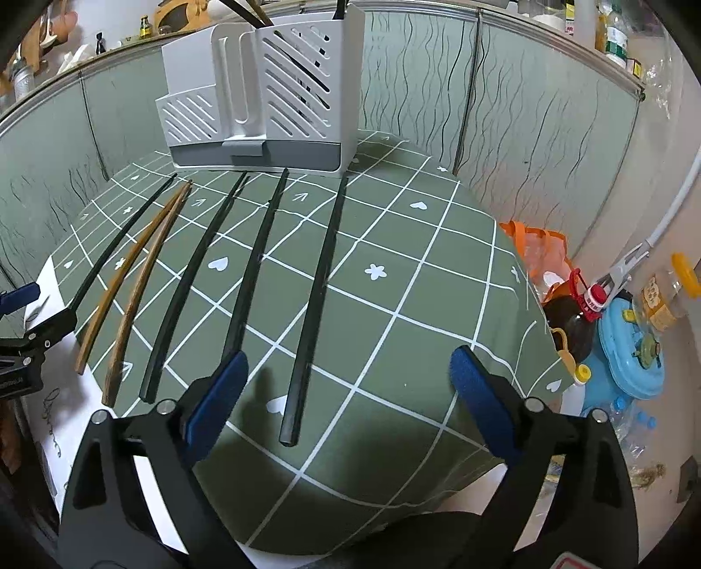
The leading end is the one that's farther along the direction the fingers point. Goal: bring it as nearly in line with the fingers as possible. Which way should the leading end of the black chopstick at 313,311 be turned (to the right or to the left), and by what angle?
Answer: turn it left by 7 degrees
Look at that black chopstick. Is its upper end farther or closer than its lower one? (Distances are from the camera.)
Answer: farther
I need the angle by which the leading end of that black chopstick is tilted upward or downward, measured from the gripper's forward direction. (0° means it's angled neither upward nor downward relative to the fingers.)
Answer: up by 34 degrees
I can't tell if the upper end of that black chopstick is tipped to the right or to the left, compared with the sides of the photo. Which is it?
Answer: right
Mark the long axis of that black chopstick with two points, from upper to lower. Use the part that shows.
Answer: 345,176 and 287,446
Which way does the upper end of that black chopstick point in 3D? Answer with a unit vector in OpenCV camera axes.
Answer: x=0.10, y=-0.75, z=0.65
